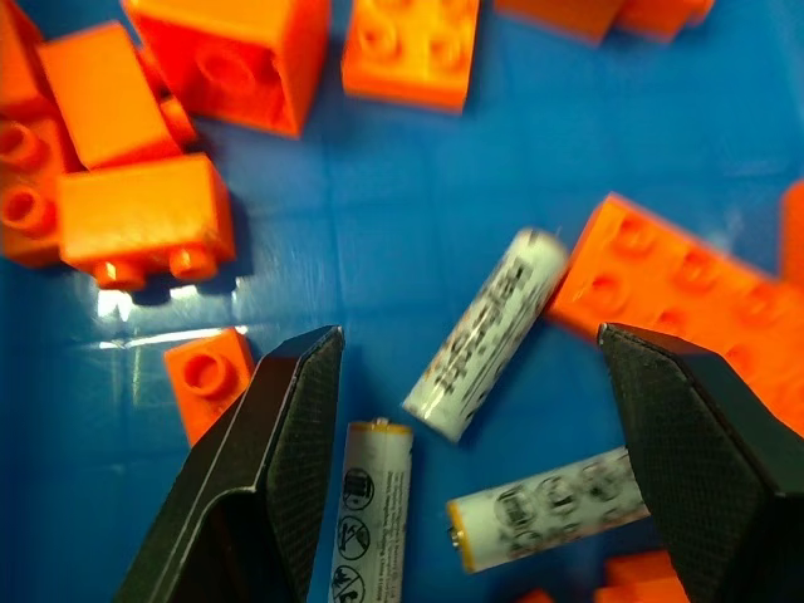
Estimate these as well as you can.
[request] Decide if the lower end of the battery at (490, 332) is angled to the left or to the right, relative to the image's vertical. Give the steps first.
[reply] Ends: lower (428, 425); upper (552, 236)
Result: To the left.
